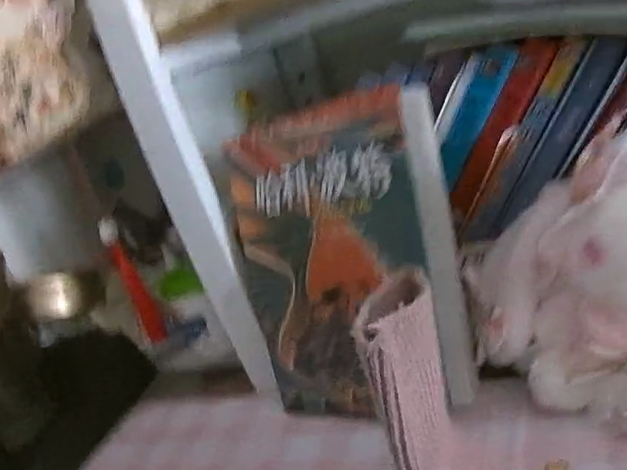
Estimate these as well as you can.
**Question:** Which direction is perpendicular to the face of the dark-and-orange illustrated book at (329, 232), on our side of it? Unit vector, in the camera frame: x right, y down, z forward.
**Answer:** [-0.64, 0.18, -0.75]

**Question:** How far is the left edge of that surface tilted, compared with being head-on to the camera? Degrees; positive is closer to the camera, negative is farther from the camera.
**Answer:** -39

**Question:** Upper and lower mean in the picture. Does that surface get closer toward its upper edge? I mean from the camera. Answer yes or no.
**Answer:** yes

